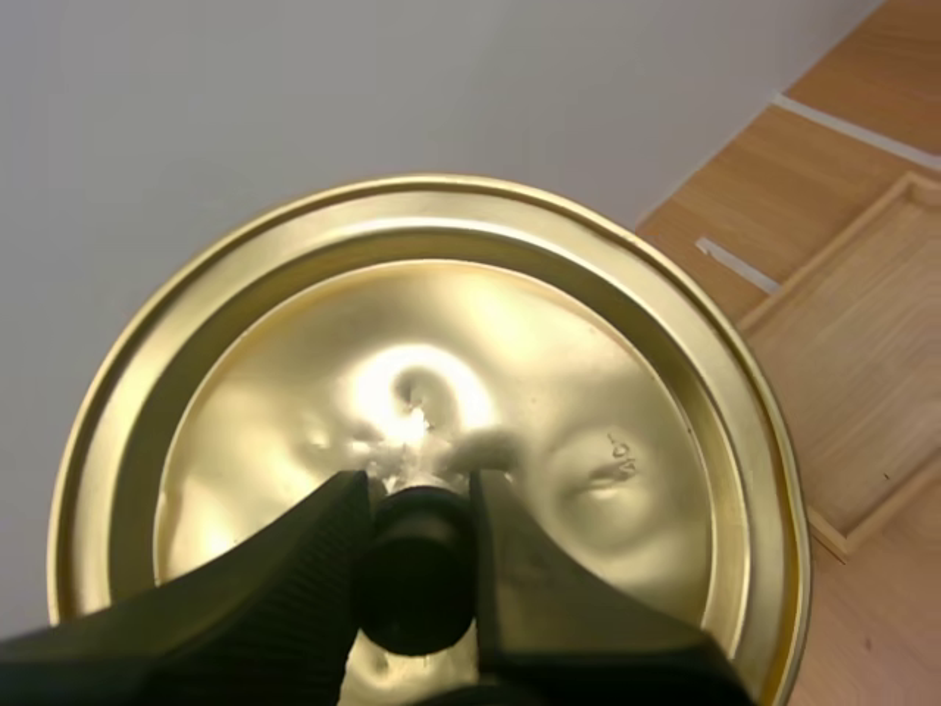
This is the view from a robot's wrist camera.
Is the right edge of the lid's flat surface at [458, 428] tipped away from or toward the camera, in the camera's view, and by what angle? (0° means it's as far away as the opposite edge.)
4° toward the camera.
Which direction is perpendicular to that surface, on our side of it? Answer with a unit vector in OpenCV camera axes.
(-0.06, -0.06, -1.00)
